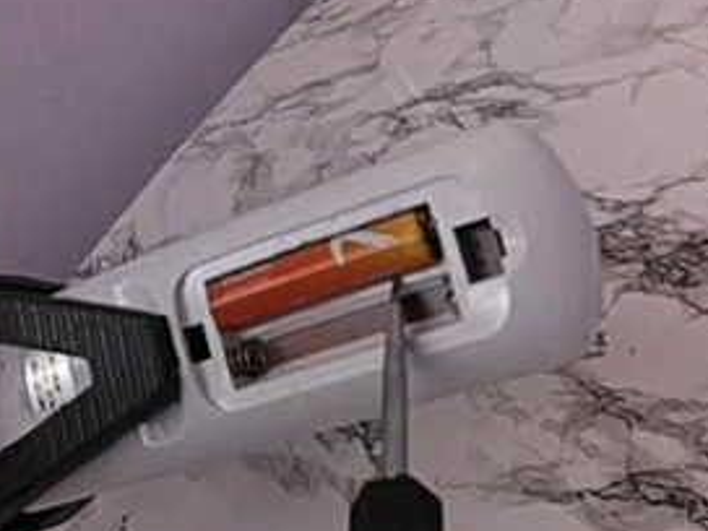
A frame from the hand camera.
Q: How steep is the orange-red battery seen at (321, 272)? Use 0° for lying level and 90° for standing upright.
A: 5 deg
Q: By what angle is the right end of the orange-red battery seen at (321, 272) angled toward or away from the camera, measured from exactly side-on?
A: toward the camera by 20 deg
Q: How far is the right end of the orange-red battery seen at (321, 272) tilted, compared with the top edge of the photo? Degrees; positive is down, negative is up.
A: -20
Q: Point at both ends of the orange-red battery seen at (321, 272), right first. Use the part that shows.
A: (431, 233) and (211, 313)
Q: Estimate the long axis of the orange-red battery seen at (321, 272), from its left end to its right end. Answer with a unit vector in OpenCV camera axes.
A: [0.90, -0.32, -0.31]
